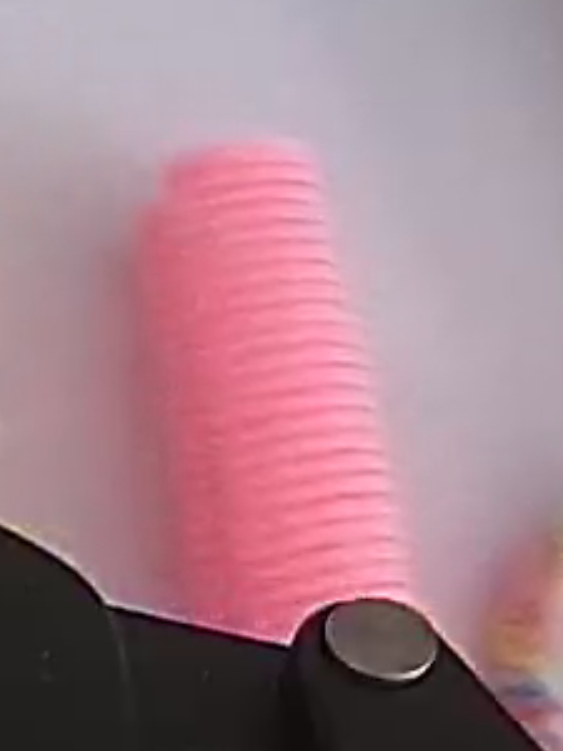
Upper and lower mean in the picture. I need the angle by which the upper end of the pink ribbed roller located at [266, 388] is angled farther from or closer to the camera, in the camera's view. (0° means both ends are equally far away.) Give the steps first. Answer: Ends: upper [214, 144]; lower [304, 633]
Axis, lower to upper (right, down, forward): (-0.22, -0.93, 0.30)
Result: 18° farther
